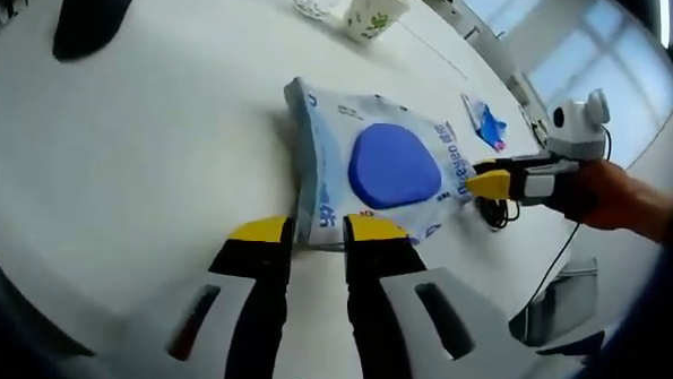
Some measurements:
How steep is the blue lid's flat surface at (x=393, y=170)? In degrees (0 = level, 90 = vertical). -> 2°.
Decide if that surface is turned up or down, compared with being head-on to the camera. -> Up.
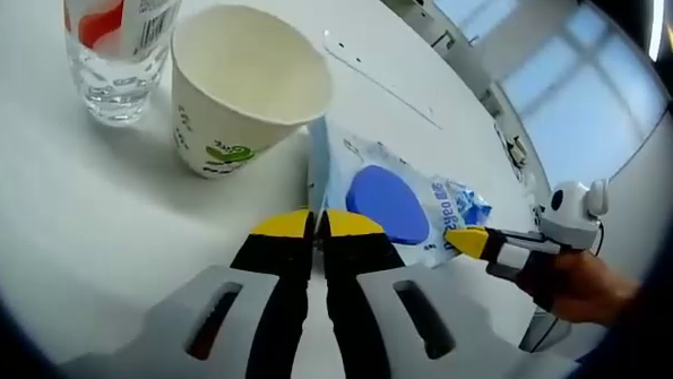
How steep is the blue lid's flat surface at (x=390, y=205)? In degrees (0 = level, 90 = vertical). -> 0°.
